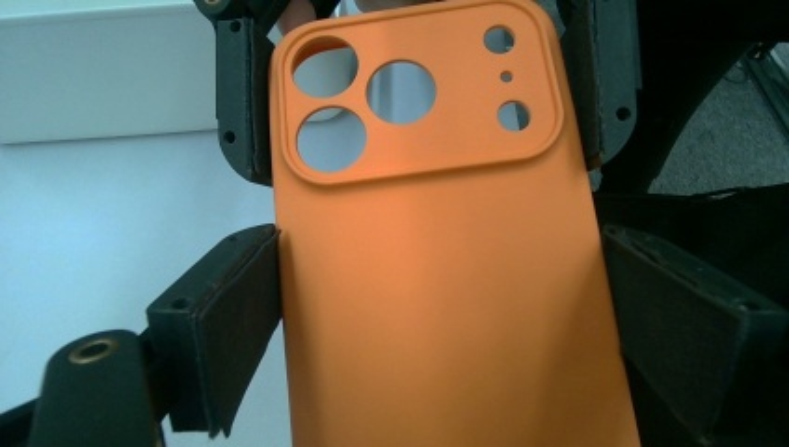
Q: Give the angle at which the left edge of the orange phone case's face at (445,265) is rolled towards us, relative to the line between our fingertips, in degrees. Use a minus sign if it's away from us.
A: -3
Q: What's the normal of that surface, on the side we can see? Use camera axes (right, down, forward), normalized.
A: x=-0.06, y=-0.17, z=-0.98
